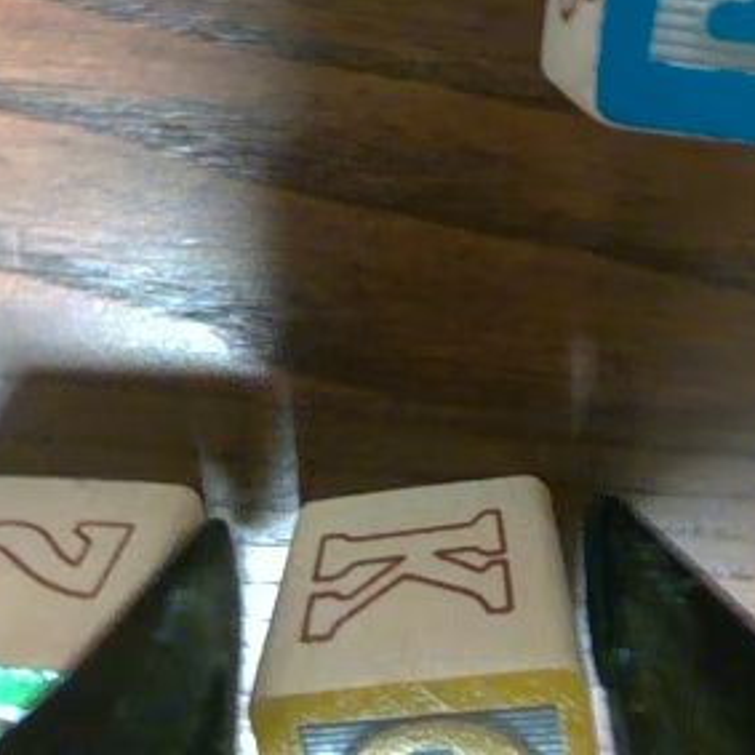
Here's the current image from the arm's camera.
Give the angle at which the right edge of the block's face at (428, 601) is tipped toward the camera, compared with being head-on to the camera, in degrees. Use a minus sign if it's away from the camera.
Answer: 9
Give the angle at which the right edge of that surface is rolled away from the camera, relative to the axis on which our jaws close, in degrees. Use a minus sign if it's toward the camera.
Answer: -7
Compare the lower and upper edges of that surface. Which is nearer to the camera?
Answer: the lower edge
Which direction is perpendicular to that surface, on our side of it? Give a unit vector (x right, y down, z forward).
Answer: (-0.13, -0.89, -0.45)
